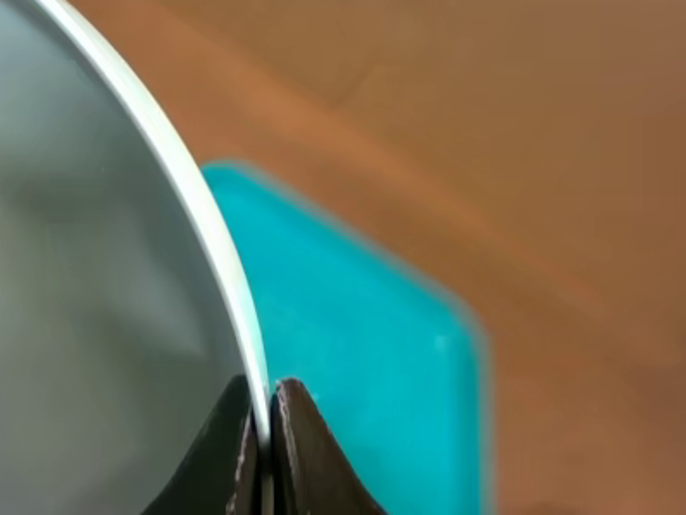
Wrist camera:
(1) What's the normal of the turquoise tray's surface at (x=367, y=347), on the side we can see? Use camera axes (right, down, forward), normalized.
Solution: (0.59, -0.46, -0.66)
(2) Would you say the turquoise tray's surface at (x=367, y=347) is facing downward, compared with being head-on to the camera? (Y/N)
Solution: N
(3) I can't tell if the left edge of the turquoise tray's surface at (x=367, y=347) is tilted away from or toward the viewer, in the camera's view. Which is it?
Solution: Toward the viewer.
